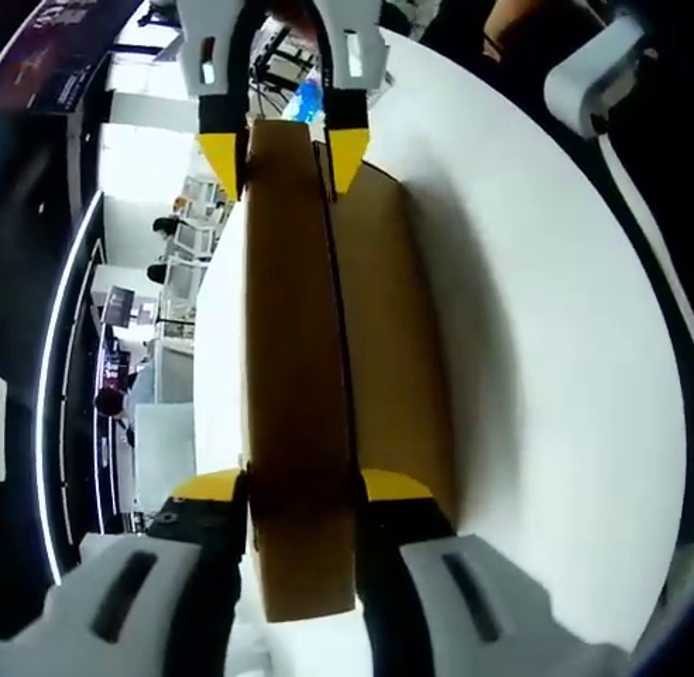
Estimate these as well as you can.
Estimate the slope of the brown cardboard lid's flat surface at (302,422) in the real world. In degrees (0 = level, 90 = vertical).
65°
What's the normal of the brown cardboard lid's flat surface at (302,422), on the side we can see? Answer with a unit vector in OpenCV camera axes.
[0.23, -0.28, -0.93]
